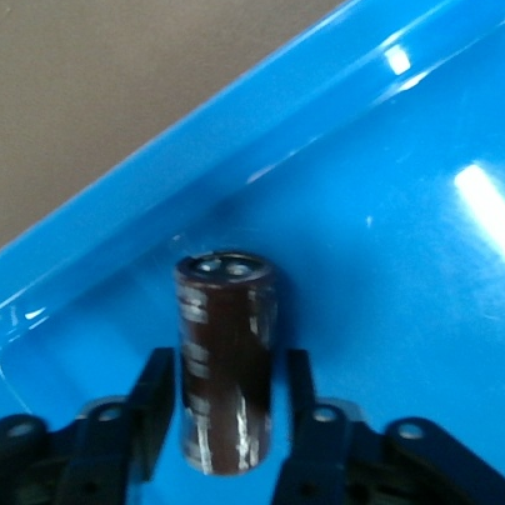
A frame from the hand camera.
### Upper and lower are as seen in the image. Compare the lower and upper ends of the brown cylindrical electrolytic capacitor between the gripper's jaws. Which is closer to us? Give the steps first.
Ends: upper x=221, y=251; lower x=231, y=474
Axis, lower to upper (right, down, forward): [-0.03, -0.95, -0.30]
Result: Upper.

